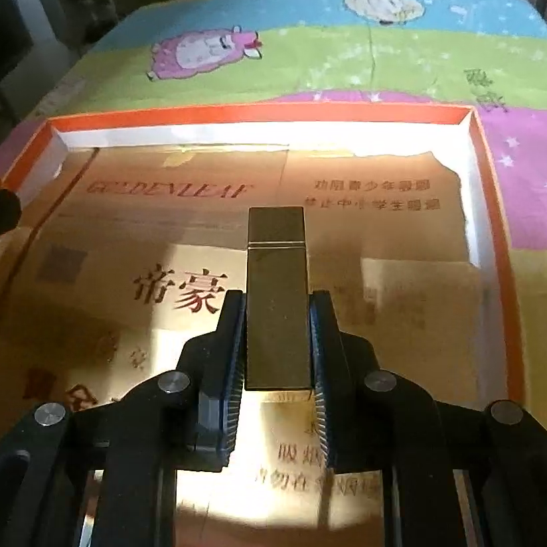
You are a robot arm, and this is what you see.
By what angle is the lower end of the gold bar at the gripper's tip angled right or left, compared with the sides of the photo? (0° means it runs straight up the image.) 0 deg
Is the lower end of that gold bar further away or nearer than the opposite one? nearer
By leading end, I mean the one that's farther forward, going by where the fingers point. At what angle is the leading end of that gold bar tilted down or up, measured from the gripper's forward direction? up by 38 deg
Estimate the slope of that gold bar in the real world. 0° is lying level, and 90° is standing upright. 5 deg
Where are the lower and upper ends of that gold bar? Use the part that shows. <276, 390> and <278, 207>
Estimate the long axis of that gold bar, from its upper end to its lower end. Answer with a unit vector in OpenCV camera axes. x=-0.01, y=0.90, z=-0.44
